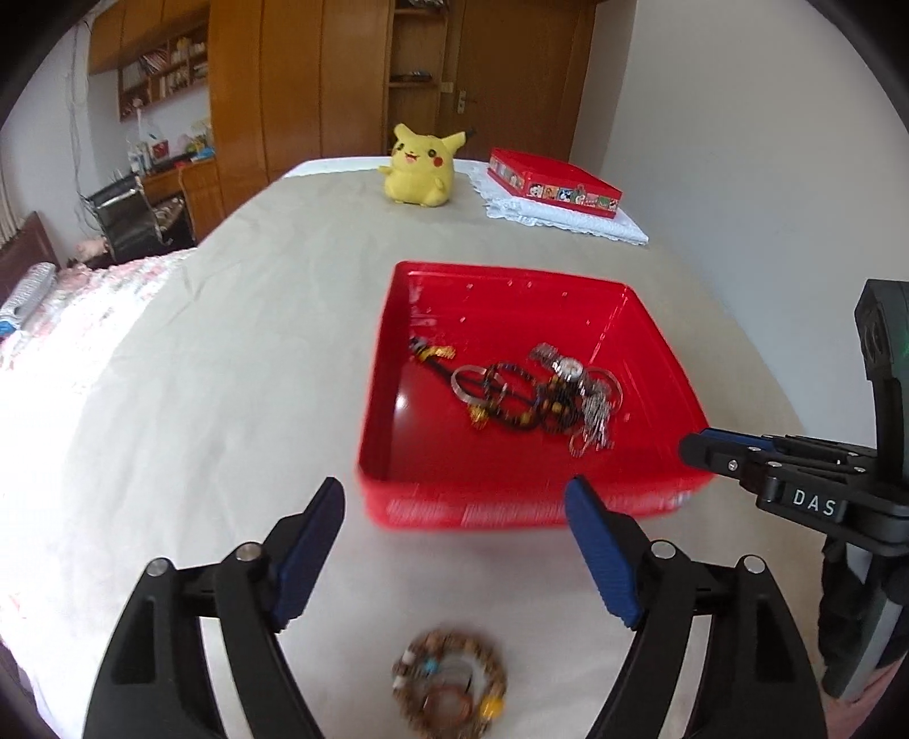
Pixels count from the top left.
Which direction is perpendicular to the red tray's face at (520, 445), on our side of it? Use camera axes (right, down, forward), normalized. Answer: [0.09, -0.68, -0.73]
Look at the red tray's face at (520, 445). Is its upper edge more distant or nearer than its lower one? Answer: More distant
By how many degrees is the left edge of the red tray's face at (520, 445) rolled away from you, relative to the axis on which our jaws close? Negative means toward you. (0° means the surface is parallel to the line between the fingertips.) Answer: -5
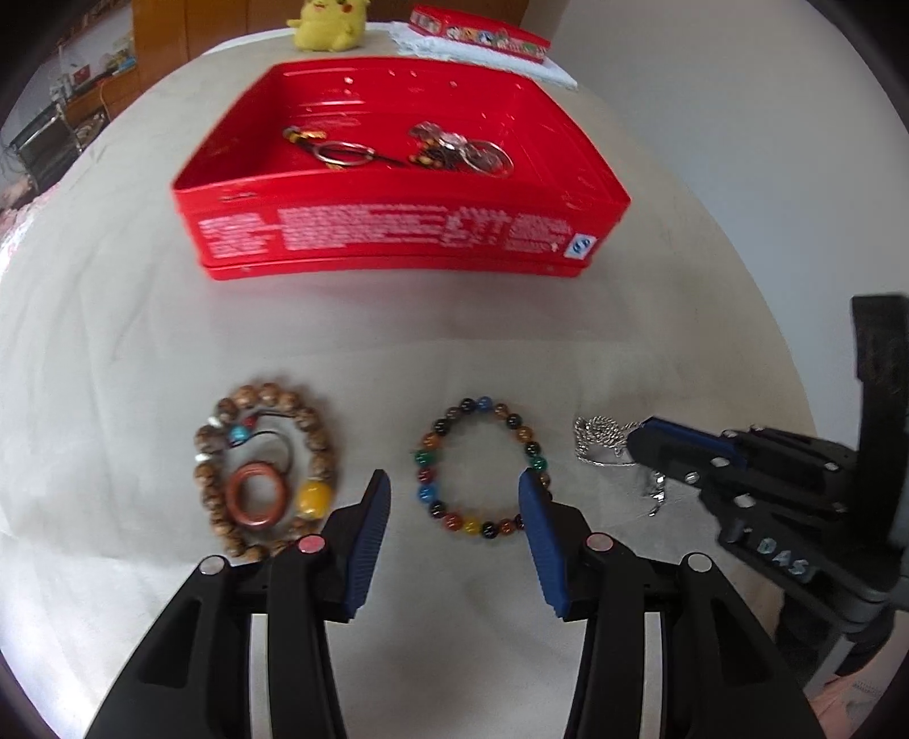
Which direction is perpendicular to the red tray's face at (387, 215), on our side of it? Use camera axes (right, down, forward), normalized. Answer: [0.14, 0.89, -0.43]
